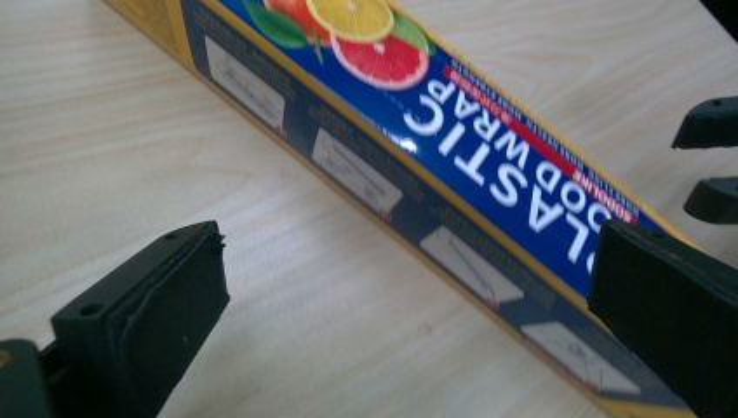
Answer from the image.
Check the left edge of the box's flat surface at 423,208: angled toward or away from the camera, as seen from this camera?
Away

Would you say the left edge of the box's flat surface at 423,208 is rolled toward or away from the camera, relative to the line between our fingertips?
Away

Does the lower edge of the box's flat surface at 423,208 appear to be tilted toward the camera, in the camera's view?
No

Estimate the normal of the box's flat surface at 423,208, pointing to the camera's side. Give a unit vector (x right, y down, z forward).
x=-0.56, y=0.68, z=-0.48

